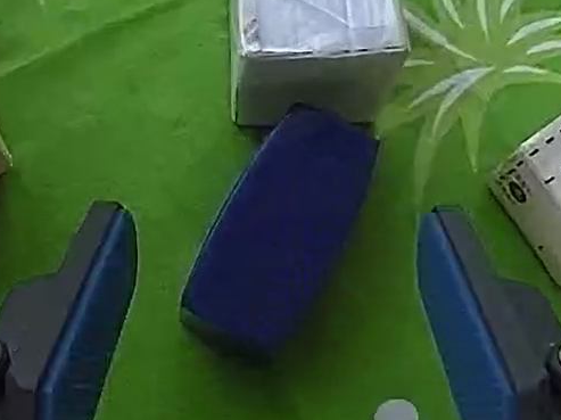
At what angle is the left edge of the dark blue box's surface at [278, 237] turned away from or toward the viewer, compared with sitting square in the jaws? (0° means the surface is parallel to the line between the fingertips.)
toward the viewer by 4 degrees

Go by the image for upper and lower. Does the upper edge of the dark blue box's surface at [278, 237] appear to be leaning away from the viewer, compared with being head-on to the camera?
yes

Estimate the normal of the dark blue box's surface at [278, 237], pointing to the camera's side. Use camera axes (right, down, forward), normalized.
x=0.09, y=-0.25, z=-0.96

